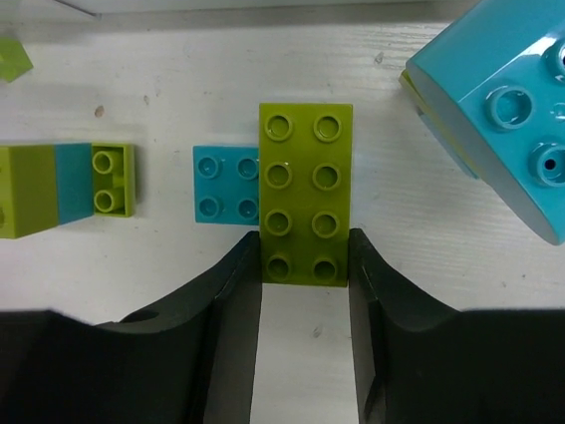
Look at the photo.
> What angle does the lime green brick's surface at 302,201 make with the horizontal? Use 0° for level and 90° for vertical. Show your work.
Normal (right, down, forward): x=-0.16, y=0.22, z=-0.96
Up: x=-0.23, y=0.21, z=-0.95
Result: 4°
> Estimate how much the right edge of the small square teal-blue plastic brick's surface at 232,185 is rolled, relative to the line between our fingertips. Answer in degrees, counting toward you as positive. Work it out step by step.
Normal (right, down, forward): x=-0.23, y=0.20, z=-0.95
Line between the fingertips: x=0.99, y=-0.01, z=-0.10
Result: 8
